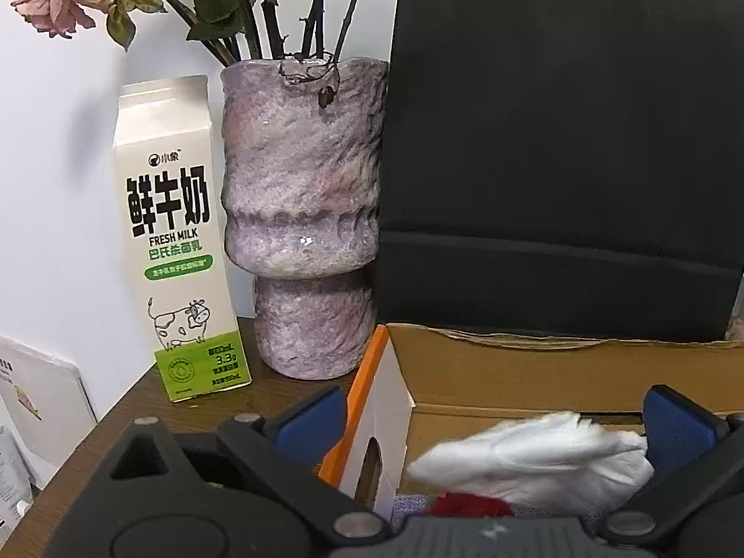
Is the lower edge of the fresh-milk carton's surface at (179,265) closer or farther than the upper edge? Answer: Farther
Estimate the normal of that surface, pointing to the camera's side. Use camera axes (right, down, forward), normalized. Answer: [0.38, 0.34, -0.86]
